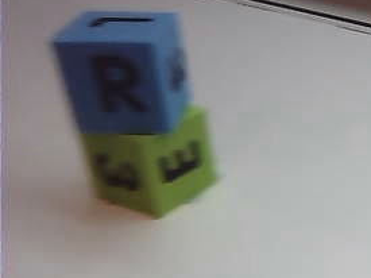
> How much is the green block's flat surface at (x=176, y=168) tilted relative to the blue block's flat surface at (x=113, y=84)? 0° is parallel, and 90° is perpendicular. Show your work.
Normal (right, down, forward): [0.72, 0.19, -0.66]
Other normal: [-0.22, 0.46, -0.86]
Result: 60 deg
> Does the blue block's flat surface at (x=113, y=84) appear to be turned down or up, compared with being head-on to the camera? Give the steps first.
Normal (right, down, forward): [-0.22, 0.46, -0.86]
Result: Down
